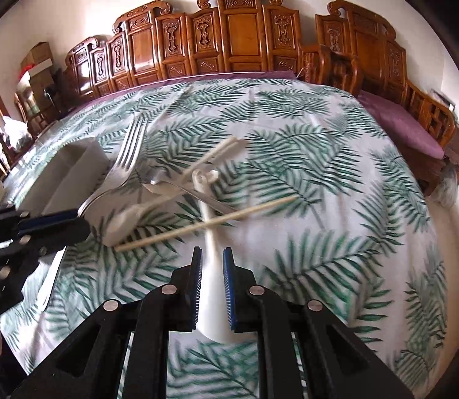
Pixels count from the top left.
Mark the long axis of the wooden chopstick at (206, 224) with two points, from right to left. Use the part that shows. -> (298, 195) and (114, 250)
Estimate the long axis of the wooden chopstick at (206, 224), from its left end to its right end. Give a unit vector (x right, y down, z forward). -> x=0.95, y=-0.28, z=0.14
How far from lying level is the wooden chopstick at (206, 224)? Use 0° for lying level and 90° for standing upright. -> 0 degrees
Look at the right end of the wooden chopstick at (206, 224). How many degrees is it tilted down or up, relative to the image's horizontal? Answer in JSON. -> {"direction": "up", "degrees": 17}
